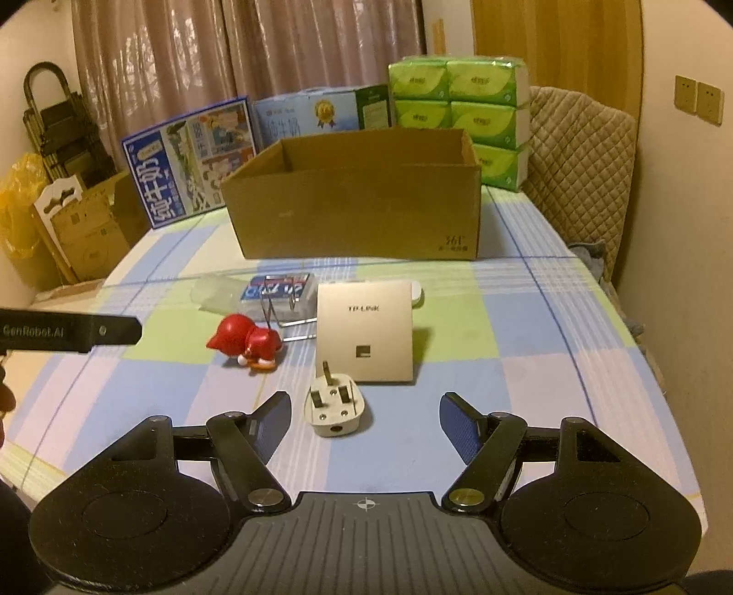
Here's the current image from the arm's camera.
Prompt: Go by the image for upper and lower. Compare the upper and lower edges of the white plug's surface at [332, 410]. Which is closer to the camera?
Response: lower

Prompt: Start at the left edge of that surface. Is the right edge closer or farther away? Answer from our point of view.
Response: closer

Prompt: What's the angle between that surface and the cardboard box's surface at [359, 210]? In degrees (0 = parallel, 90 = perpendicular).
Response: 87°

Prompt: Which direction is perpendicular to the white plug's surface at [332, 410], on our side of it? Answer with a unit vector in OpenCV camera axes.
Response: x=-0.09, y=-0.78, z=-0.62

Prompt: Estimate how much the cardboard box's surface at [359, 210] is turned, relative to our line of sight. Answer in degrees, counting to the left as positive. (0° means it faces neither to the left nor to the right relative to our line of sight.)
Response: 12

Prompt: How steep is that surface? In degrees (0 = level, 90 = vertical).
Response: 87°

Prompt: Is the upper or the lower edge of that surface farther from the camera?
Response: lower

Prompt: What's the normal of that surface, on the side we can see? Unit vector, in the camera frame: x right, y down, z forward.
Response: x=-0.17, y=0.66, z=-0.73

